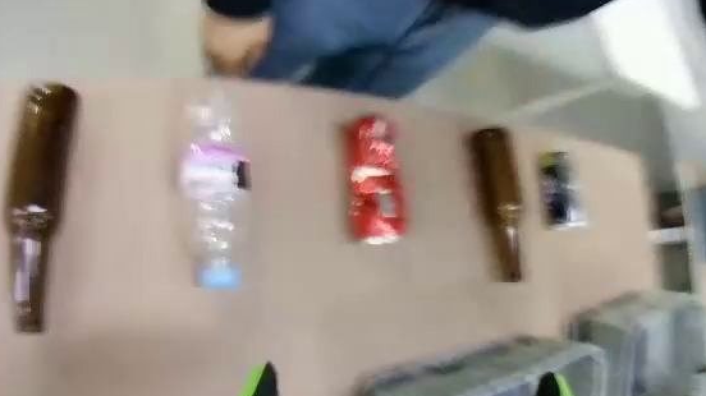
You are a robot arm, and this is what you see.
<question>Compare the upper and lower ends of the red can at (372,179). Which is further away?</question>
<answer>the upper end</answer>
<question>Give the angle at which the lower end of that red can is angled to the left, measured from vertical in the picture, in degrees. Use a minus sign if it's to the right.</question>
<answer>-8</answer>
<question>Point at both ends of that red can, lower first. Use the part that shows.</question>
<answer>(381,243) and (363,115)</answer>
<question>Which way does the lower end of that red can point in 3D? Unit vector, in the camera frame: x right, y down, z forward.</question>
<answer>[0.12, 0.96, -0.23]</answer>
